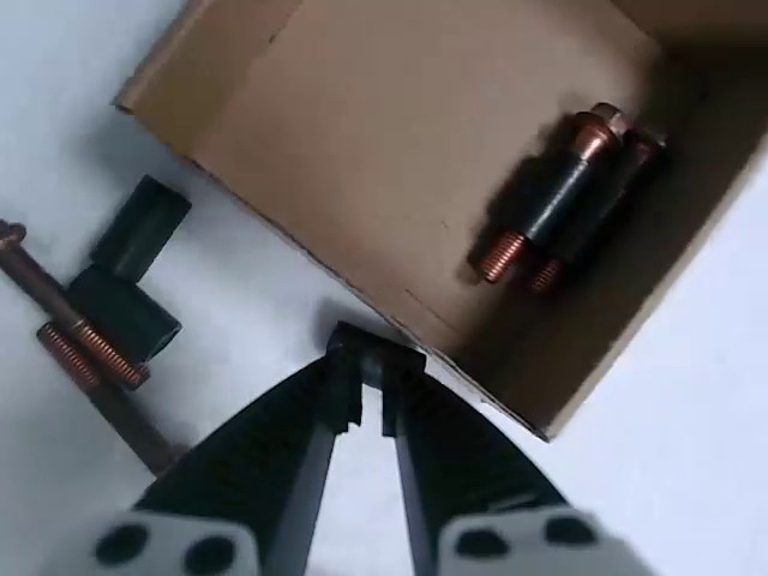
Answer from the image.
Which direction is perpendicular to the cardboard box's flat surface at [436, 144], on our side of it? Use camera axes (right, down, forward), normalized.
(0.06, 0.00, -1.00)
